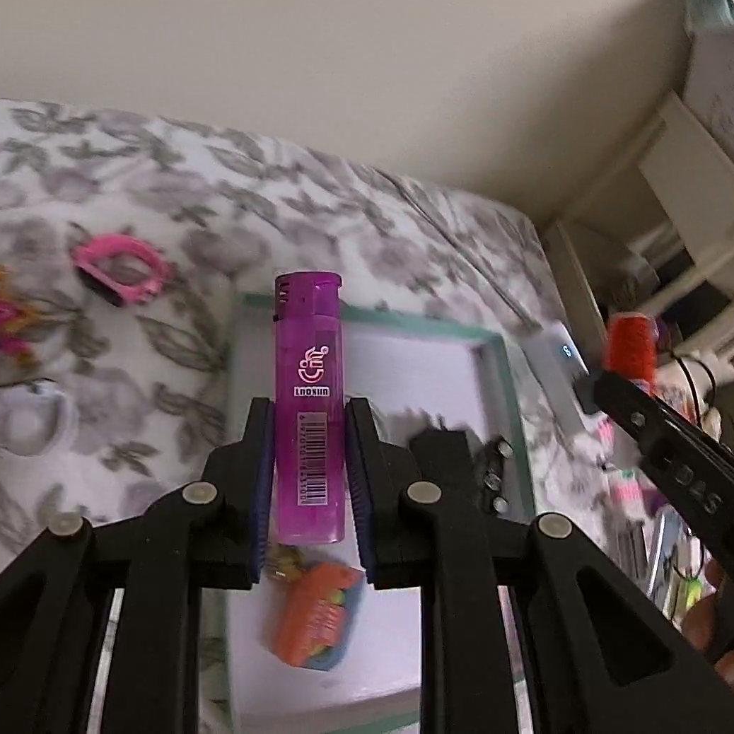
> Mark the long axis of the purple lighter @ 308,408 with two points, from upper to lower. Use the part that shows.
307,272 and 309,544
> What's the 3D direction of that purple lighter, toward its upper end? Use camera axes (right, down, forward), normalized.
x=-0.04, y=-0.99, z=0.13
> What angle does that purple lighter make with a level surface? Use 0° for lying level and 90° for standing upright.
15 deg
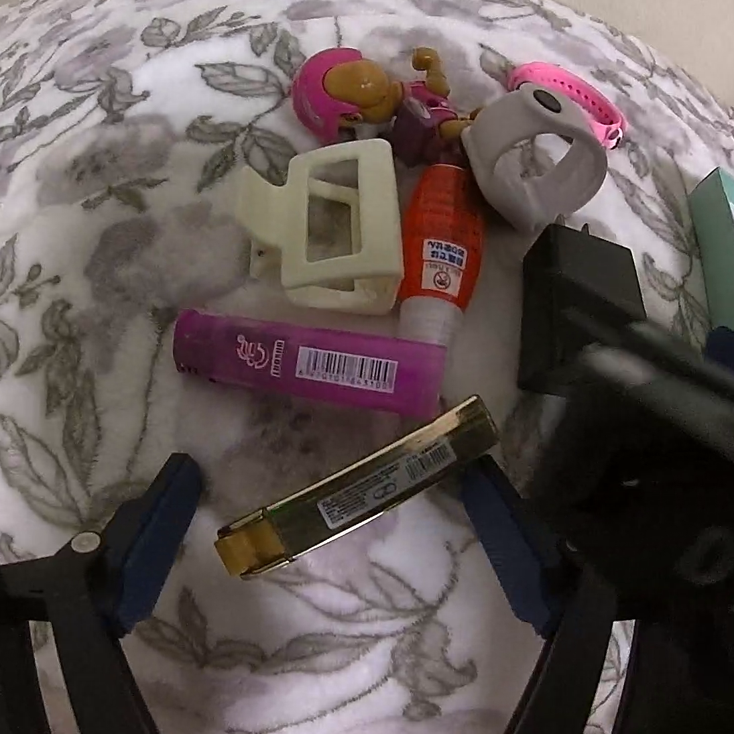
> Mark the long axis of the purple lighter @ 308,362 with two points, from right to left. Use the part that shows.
443,384 and 172,339
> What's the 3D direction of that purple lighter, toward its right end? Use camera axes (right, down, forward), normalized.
x=0.98, y=0.15, z=-0.14
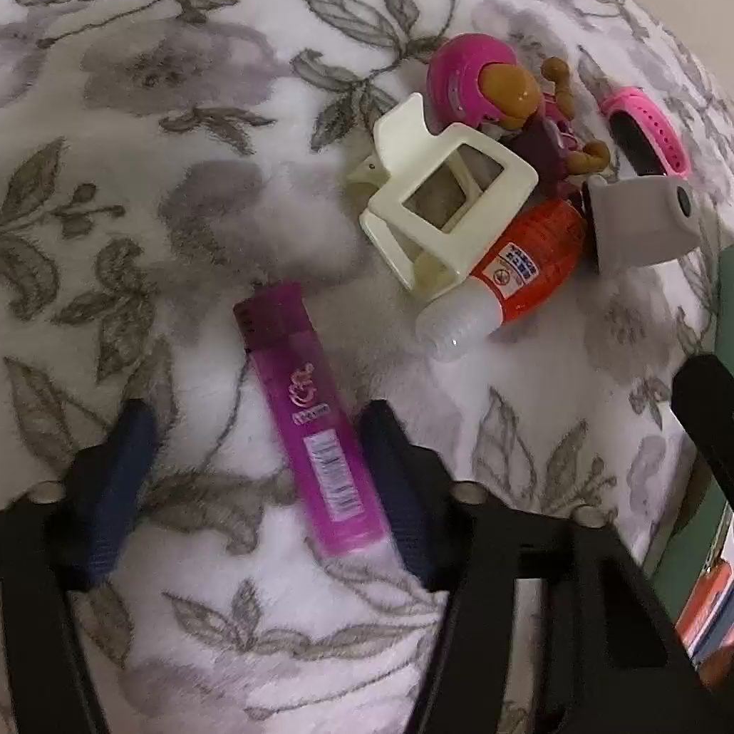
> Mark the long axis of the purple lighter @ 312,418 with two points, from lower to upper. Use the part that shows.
360,547 and 262,289
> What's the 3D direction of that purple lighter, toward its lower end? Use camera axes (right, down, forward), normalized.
x=0.36, y=0.93, z=0.08
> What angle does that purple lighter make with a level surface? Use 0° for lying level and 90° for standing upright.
0 deg
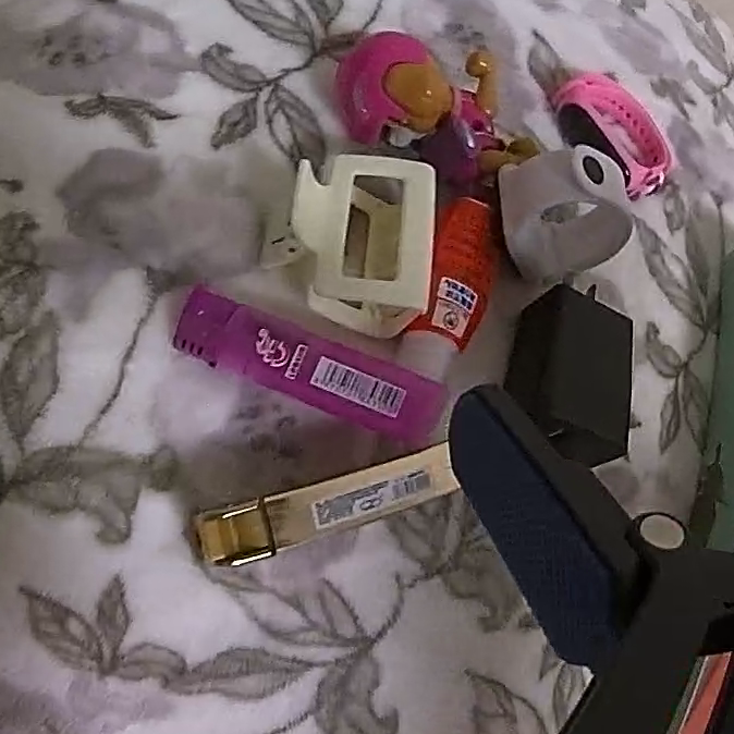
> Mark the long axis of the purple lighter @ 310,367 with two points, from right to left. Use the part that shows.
440,418 and 180,313
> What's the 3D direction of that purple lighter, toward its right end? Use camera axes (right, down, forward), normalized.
x=0.93, y=0.37, z=0.07
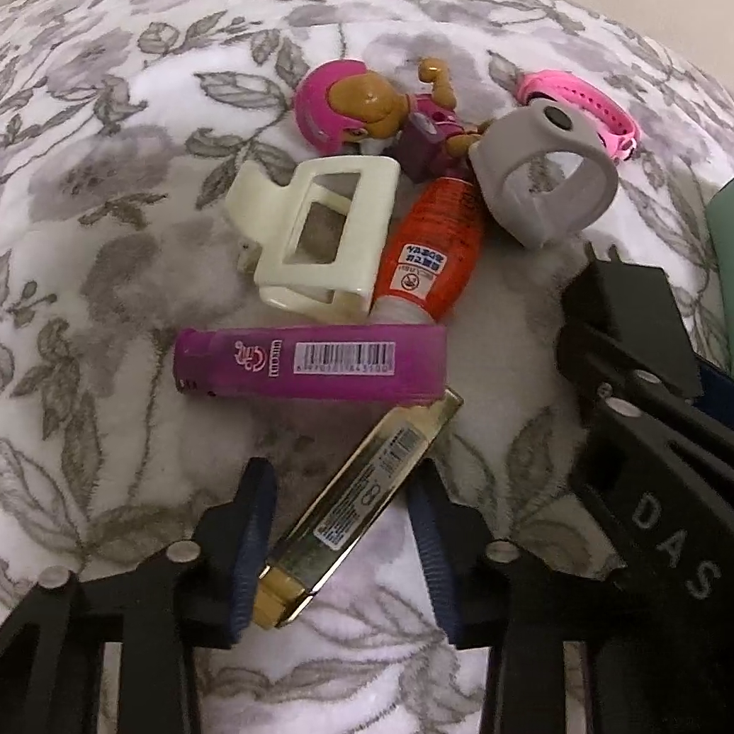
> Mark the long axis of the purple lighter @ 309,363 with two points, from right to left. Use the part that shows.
446,365 and 173,361
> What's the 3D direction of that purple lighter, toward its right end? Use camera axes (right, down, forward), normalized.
x=0.97, y=0.01, z=-0.26
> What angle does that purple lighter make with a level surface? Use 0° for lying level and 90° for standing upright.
19 deg
